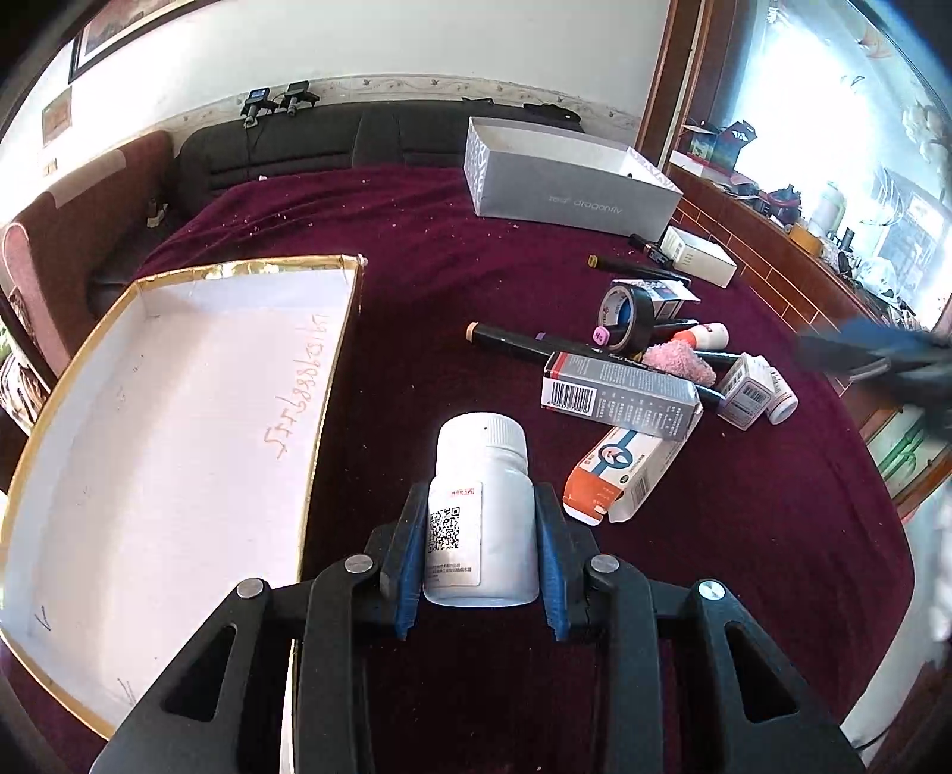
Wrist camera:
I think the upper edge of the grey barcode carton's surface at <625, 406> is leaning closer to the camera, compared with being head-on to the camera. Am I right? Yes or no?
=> yes
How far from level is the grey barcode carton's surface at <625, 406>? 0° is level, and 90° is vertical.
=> 82 deg
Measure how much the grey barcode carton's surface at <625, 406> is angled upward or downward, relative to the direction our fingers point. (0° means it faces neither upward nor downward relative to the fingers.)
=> down by 23 deg
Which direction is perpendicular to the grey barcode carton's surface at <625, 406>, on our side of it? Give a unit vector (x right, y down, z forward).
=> [-0.36, 0.54, -0.76]
